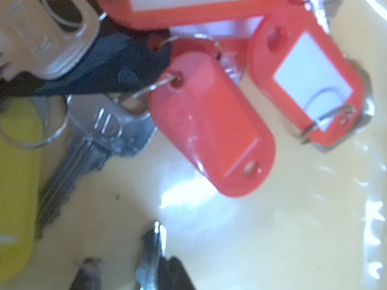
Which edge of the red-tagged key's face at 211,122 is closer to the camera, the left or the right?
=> Left.
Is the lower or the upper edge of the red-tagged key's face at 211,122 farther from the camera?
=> Lower.
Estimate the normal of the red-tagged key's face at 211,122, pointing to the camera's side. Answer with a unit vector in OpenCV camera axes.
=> [0.37, 0.37, -0.85]
